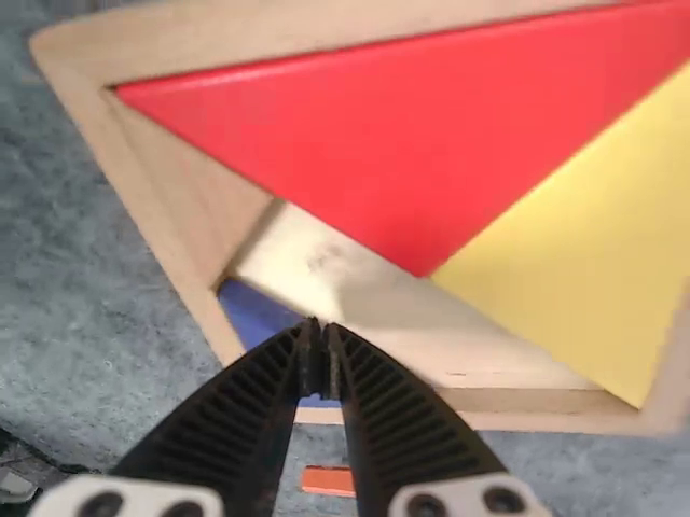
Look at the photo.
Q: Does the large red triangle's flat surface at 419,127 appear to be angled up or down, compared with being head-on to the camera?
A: Down.
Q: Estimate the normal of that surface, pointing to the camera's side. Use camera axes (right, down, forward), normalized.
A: x=-0.16, y=0.66, z=-0.74
